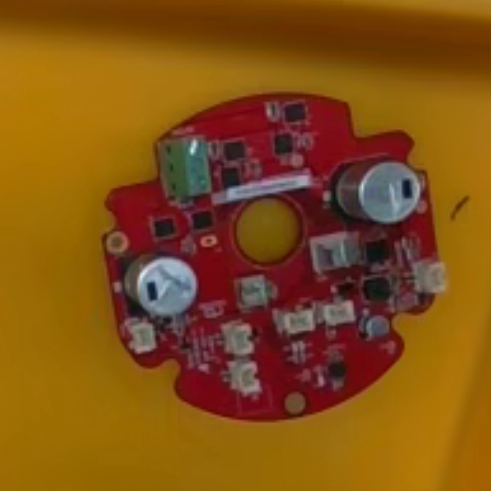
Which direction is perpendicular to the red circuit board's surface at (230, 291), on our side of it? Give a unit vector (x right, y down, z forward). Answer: x=0.33, y=0.06, z=-0.94
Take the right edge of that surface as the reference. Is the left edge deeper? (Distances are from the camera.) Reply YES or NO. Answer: NO
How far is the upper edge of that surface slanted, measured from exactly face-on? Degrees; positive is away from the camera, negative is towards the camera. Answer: -6
